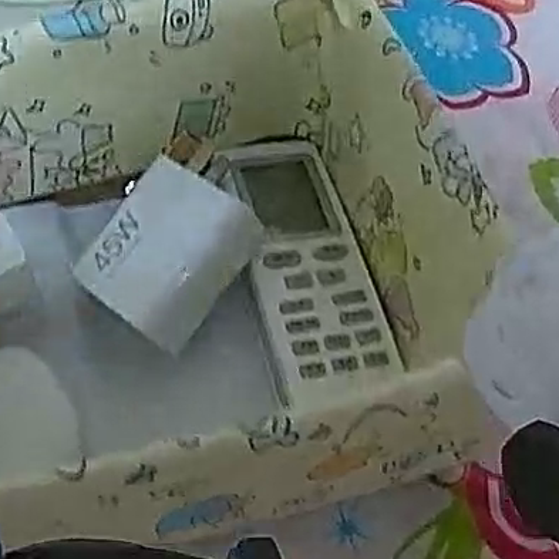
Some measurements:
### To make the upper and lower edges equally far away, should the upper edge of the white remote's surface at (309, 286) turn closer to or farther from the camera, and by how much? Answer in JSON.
{"turn": "closer", "degrees": 32}

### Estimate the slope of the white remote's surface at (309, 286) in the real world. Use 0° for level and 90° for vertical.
3 degrees.

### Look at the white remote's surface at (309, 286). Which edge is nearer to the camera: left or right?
The left edge.

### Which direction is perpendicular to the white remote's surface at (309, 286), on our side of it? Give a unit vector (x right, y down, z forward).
x=0.19, y=-0.53, z=-0.83

